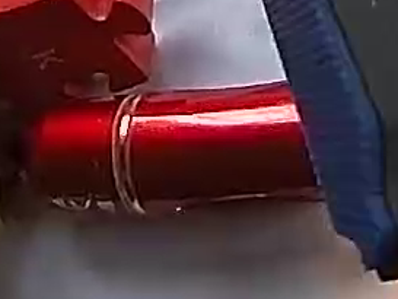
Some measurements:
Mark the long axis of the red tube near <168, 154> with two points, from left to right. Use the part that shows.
<23, 164> and <312, 136>

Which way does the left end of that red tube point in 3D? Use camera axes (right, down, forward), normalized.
[-0.96, 0.10, 0.26]

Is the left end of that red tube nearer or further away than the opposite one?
further away

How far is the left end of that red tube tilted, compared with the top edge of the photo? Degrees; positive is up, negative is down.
-6

